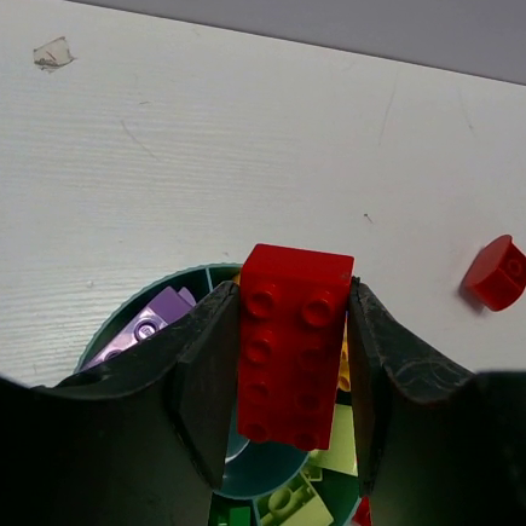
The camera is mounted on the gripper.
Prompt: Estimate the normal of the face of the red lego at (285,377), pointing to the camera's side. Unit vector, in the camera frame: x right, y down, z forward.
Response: x=-0.16, y=0.40, z=-0.90

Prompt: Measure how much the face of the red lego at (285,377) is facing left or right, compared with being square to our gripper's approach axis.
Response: left by 4°

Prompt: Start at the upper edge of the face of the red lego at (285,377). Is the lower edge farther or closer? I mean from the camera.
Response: farther

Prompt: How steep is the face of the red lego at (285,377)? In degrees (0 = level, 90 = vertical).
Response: 48°

